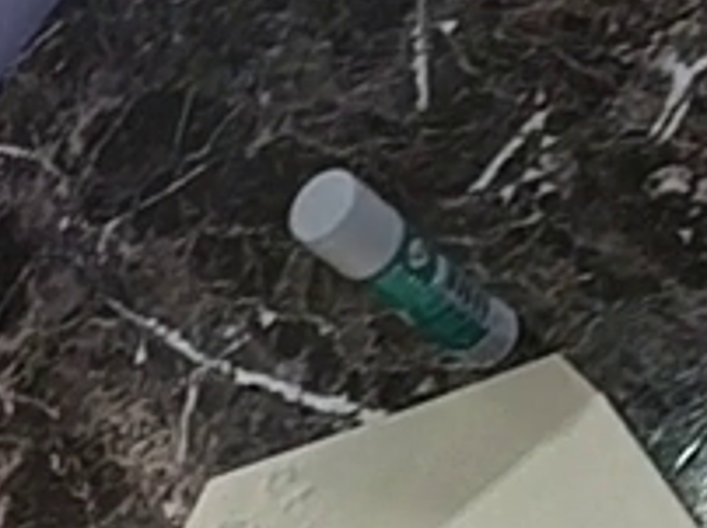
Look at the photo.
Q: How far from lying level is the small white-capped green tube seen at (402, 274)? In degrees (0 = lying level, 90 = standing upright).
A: 89°
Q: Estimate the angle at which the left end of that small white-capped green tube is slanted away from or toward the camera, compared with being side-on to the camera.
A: 42° toward the camera
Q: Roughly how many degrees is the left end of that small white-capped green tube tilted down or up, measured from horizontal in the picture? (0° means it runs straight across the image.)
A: 39° up
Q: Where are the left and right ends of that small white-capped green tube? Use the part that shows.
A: (299, 189) and (507, 358)
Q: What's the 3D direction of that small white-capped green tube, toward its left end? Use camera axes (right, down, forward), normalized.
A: [-0.61, -0.48, -0.64]
